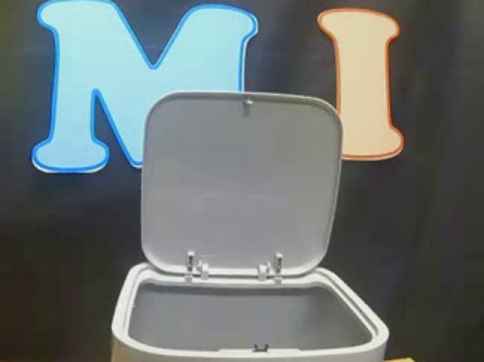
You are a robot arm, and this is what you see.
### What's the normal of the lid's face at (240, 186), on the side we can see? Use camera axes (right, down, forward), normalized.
x=0.18, y=0.23, z=-0.96

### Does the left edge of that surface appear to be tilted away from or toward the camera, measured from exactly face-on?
toward

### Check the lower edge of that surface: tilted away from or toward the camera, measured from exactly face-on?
away

